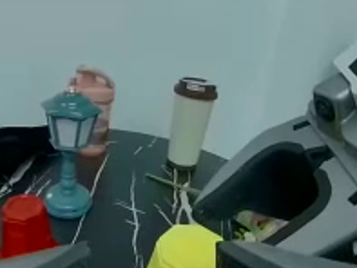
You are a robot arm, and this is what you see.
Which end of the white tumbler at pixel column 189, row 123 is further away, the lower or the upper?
The lower end.
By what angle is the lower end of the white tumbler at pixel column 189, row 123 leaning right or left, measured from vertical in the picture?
Left by 11°.
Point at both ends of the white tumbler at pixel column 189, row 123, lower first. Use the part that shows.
column 180, row 169 and column 198, row 78
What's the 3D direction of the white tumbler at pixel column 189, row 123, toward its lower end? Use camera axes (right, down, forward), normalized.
[-0.16, 0.88, 0.44]
